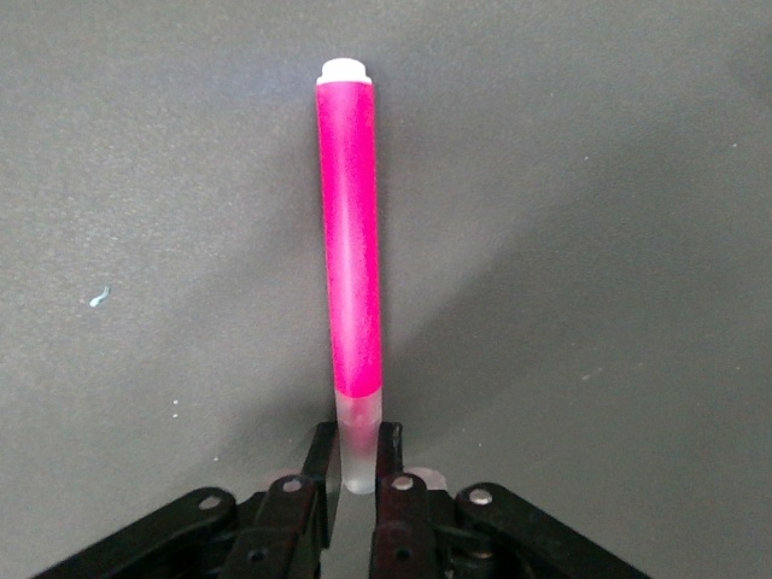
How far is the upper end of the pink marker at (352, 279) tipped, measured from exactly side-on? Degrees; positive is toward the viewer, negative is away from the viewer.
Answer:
18
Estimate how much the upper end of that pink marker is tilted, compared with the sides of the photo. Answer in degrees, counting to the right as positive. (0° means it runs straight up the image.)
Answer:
-3
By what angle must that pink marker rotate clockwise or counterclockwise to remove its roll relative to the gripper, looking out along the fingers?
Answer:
0 degrees.
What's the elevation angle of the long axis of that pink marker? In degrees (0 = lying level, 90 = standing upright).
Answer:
2 degrees.
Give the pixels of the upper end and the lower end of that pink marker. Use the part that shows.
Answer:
(341, 58) and (363, 494)
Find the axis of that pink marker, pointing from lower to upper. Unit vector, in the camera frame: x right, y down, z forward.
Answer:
[-0.03, -0.96, -0.27]
